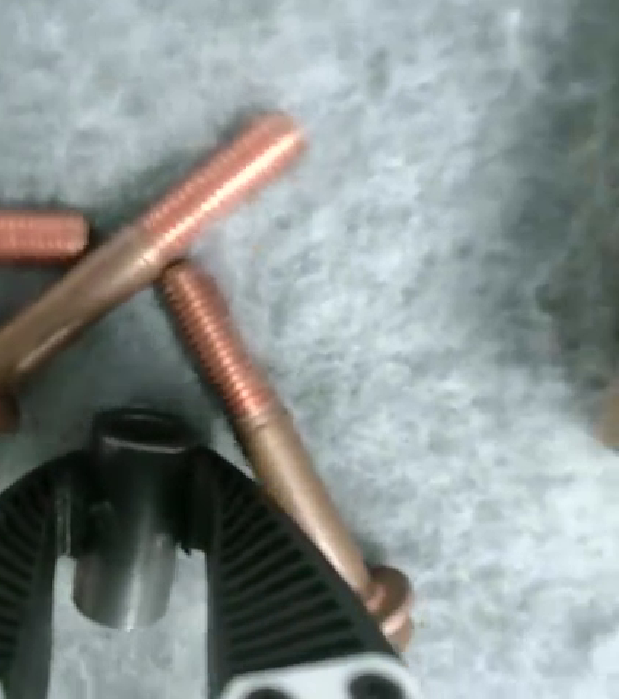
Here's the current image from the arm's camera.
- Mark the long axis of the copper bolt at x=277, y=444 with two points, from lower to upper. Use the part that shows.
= x=400, y=649 and x=170, y=267
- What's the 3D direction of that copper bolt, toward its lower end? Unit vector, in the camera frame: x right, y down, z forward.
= [0.48, 0.84, 0.26]
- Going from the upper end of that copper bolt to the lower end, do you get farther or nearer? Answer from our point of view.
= farther
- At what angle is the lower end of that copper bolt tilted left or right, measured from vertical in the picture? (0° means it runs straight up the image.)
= 31 deg right
